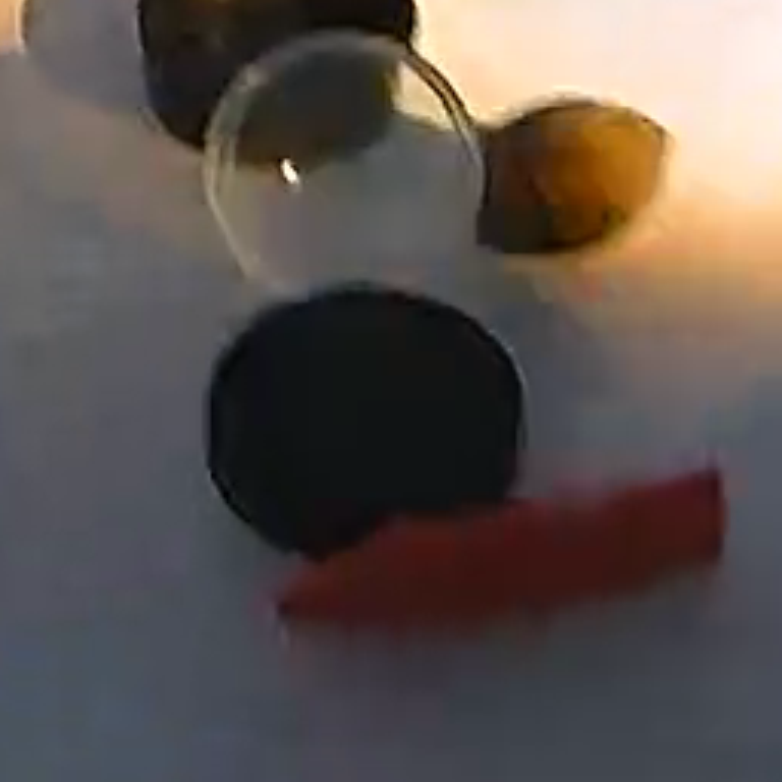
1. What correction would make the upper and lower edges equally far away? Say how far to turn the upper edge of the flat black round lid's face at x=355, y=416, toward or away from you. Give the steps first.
Normal (right, down, forward): [0.08, -0.47, -0.88]
Result: turn it toward me by 27 degrees
